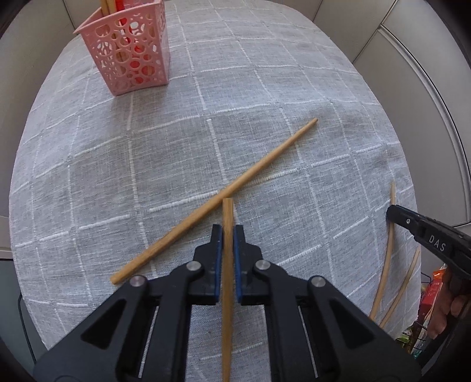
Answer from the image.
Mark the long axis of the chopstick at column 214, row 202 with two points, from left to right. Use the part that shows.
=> column 112, row 282 and column 317, row 119
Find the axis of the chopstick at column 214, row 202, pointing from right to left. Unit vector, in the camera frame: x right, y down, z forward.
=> [-0.75, 0.61, -0.26]
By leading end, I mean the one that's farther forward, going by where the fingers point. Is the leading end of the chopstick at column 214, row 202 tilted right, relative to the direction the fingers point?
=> yes
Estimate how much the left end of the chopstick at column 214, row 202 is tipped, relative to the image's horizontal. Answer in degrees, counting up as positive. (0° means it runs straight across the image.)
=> -39
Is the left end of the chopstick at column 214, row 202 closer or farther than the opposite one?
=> closer
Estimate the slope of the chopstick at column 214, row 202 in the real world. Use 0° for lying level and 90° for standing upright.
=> 0 deg
